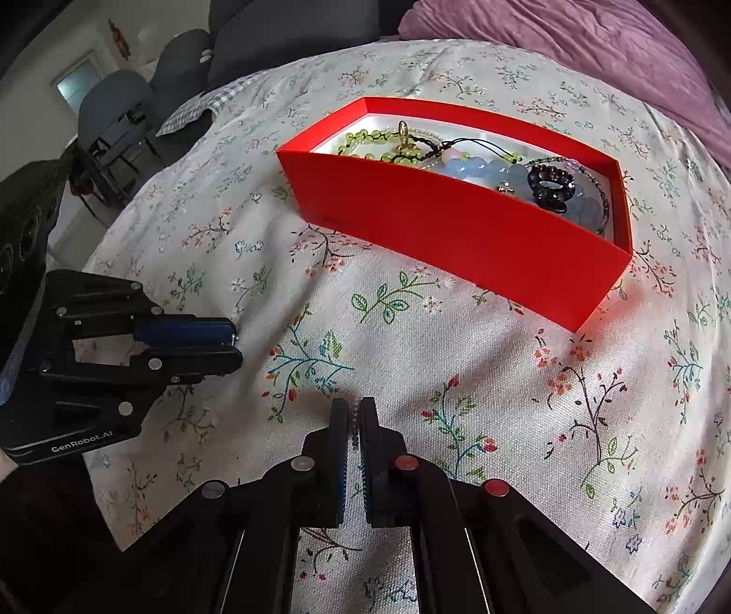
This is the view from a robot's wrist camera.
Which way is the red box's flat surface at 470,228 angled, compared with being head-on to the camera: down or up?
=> down
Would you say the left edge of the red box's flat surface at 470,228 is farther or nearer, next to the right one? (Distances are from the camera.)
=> farther
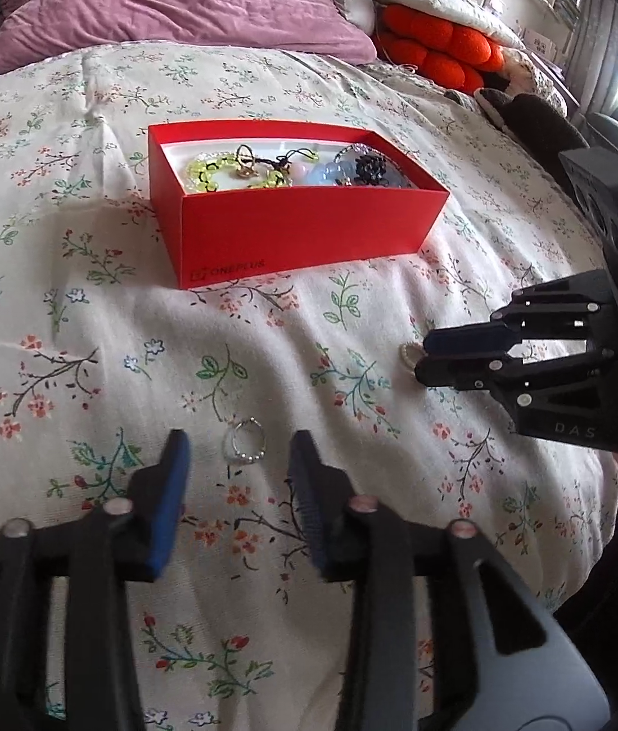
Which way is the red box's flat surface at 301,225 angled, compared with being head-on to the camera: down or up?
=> down
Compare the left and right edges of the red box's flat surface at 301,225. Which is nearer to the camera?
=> left
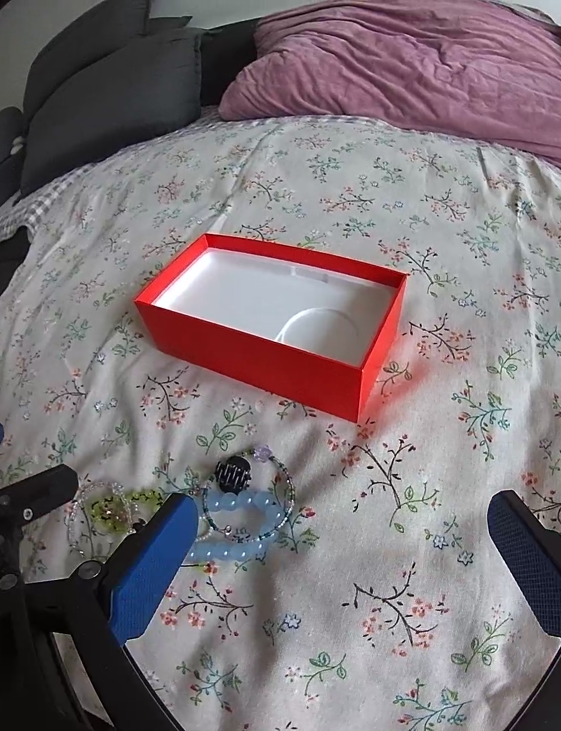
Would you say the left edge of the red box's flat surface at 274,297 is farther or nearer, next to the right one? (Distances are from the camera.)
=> farther
